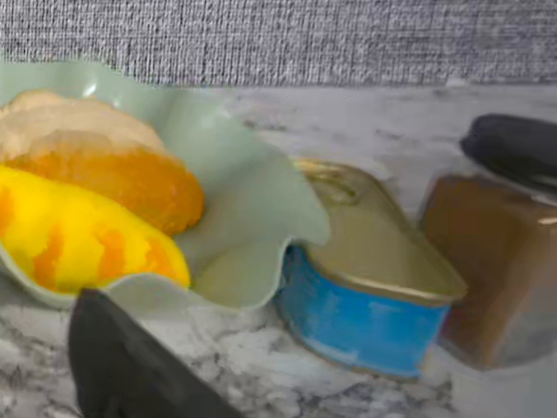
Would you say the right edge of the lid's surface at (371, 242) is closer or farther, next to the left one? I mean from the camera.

farther

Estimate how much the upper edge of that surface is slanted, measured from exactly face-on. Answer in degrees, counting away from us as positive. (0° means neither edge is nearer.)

56

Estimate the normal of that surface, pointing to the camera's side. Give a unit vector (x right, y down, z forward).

(0.23, -0.81, -0.54)

